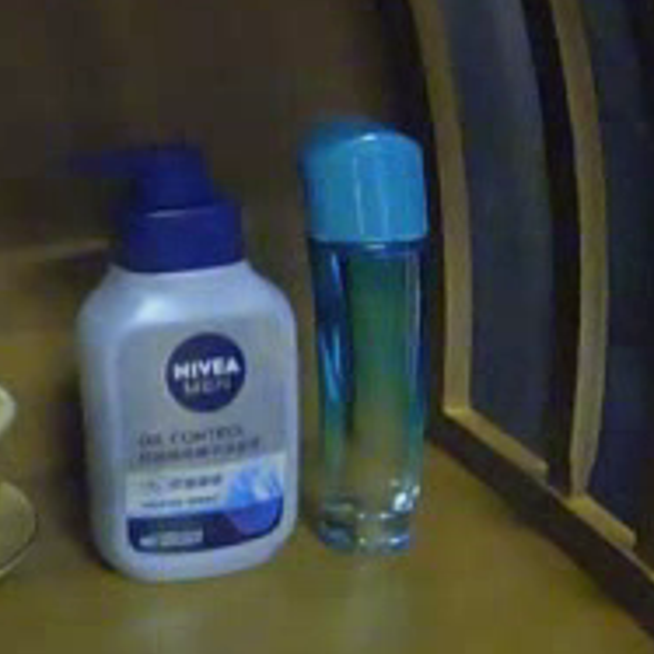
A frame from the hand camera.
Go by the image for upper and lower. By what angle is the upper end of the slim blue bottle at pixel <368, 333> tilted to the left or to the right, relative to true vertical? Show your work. Ends: upper <357, 118>; lower <353, 549>
Axis, lower to upper (right, down, forward): [0.04, -0.93, -0.36]
Up: [0.02, -0.95, -0.32]
Result: 1° to the right.
